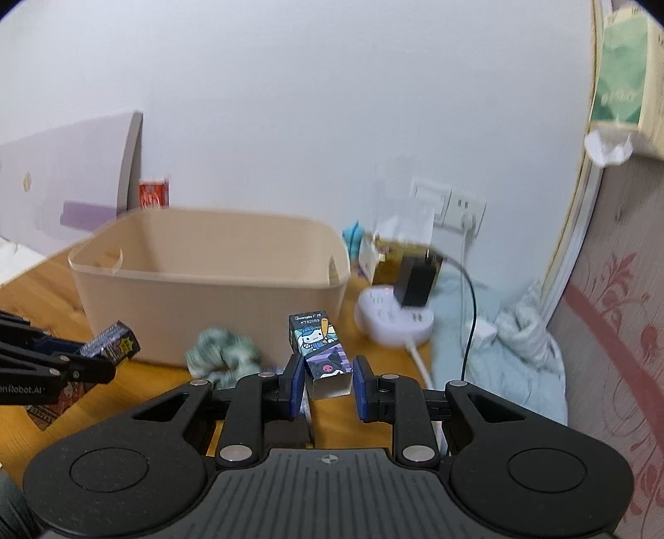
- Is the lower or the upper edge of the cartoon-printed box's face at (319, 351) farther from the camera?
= the upper edge
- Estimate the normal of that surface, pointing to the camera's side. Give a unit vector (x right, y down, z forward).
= [-0.01, -0.83, -0.56]
